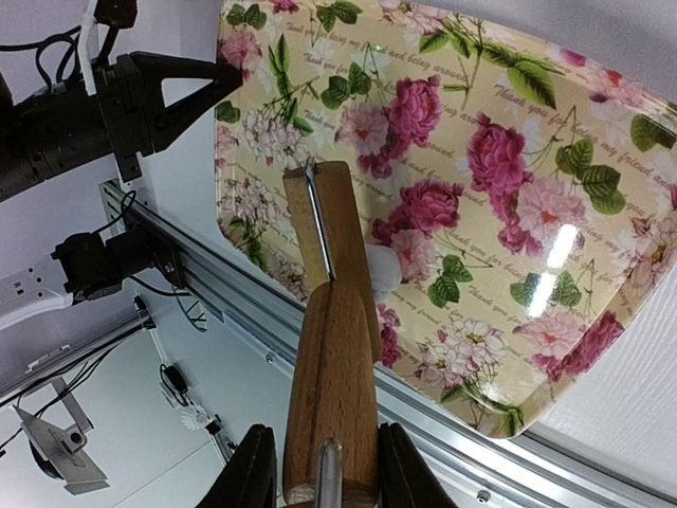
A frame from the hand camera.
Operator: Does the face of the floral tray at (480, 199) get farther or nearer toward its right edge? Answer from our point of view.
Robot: nearer
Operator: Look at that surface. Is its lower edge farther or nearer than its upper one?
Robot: farther
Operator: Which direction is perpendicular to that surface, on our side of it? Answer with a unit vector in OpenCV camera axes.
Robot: (-0.64, 0.39, -0.66)
